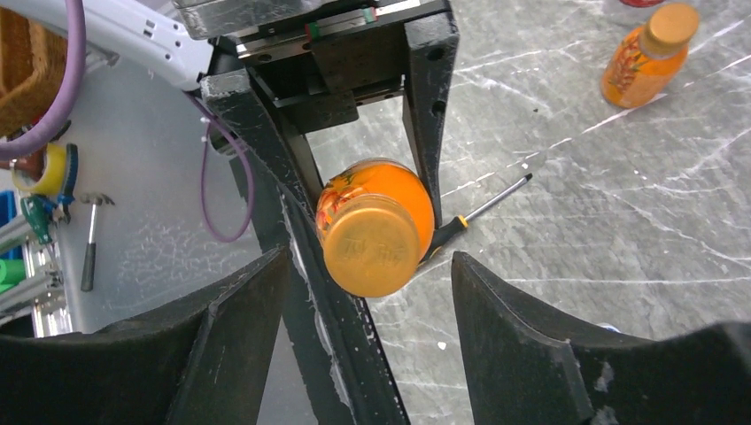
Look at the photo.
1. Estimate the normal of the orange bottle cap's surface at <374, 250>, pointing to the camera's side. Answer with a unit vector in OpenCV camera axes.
x=-0.04, y=0.21, z=-0.98
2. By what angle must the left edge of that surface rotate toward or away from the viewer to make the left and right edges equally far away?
turn it toward the viewer by 2 degrees
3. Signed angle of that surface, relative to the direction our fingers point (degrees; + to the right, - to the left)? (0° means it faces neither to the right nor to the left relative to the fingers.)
-1
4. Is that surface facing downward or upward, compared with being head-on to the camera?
down
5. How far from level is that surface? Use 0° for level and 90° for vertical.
25 degrees
